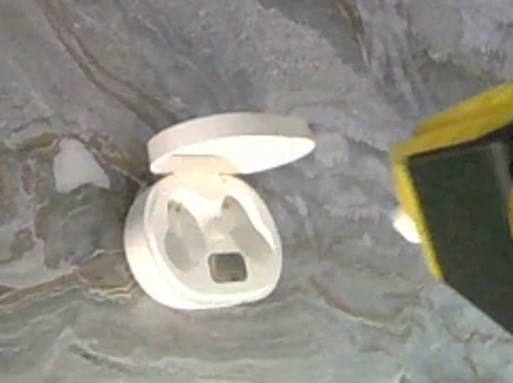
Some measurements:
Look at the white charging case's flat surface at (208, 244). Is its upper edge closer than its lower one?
no
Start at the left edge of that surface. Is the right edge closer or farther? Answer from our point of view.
farther
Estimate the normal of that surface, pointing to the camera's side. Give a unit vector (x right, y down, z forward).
x=0.67, y=-0.33, z=-0.67
